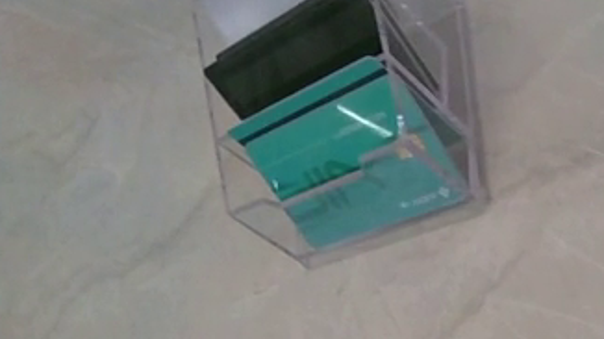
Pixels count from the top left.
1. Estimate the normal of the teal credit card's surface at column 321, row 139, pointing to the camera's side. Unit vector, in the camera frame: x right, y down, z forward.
[-0.57, 0.40, -0.72]
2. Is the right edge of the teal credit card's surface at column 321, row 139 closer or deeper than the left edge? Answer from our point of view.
Closer.
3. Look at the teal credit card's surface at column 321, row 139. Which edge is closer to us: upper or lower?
Upper.
